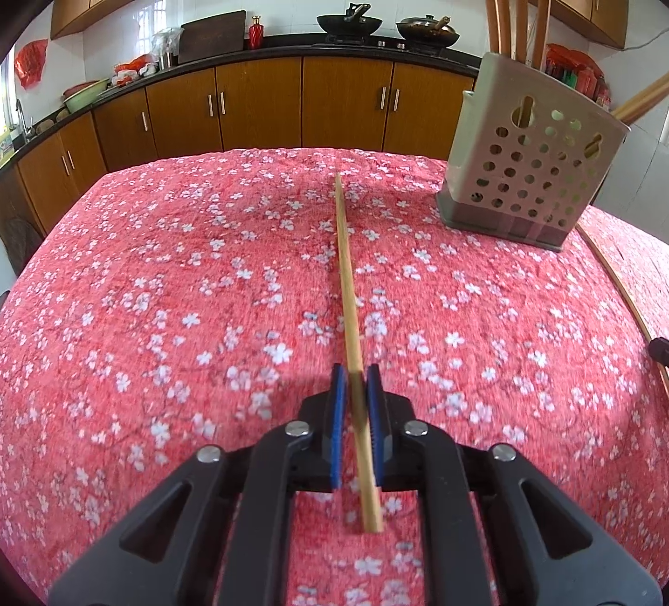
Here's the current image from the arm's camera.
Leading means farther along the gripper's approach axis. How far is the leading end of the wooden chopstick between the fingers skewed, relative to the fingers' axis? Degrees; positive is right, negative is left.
-6

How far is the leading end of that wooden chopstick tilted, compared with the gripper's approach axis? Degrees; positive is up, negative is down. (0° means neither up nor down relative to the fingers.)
36

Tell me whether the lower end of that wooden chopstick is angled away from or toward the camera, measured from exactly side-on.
Toward

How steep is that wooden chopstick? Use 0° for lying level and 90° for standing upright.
1 degree

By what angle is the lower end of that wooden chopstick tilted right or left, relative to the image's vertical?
6 degrees right

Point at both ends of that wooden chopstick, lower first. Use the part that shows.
372,533 and 337,172

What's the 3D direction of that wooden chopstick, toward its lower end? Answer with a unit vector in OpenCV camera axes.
(0.04, 0.78, -0.63)

